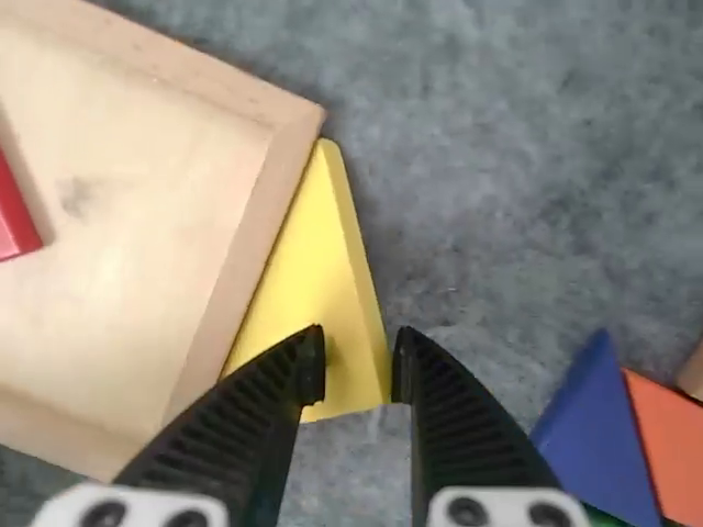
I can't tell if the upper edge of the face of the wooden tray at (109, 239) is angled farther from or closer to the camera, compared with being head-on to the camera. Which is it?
Closer to the camera

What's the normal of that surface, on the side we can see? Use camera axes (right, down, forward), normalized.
x=-0.04, y=0.23, z=-0.97

